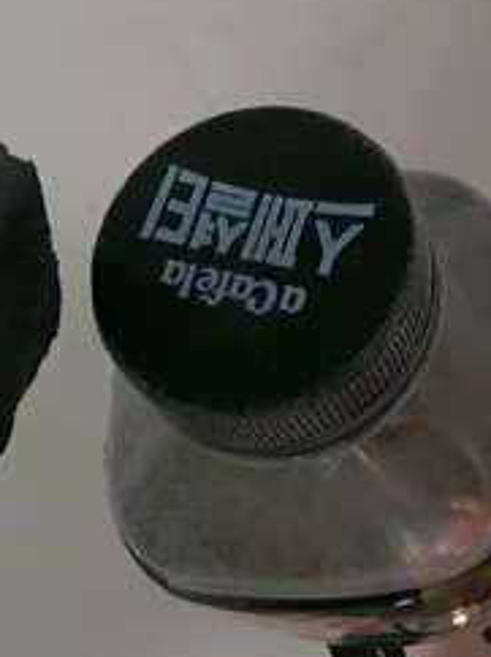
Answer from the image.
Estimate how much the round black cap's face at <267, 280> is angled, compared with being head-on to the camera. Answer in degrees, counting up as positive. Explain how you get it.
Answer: Normal (right, down, forward): (-0.25, -0.25, -0.94)
Result: 18
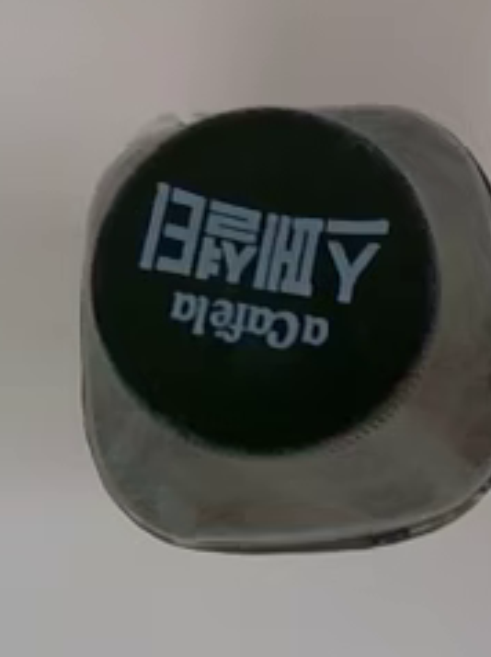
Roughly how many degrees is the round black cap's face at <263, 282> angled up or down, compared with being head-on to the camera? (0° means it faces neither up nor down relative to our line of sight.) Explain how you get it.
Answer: Normal (right, down, forward): (-0.16, -0.09, -0.98)
Result: 8° up
